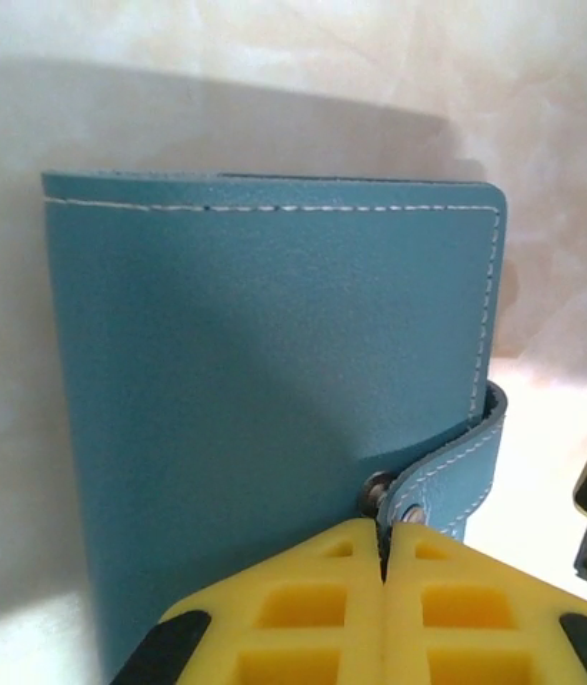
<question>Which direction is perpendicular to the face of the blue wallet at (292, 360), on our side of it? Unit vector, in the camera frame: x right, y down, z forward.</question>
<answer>(0.48, 0.27, -0.83)</answer>
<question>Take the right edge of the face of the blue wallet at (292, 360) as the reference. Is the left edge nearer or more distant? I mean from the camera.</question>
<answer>Nearer.</answer>
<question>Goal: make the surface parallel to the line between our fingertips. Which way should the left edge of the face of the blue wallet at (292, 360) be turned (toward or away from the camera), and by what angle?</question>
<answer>Turn it 38 degrees away from the camera.</answer>
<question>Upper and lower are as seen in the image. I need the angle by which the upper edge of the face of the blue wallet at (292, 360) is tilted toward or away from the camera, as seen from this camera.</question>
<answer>20 degrees toward.</answer>
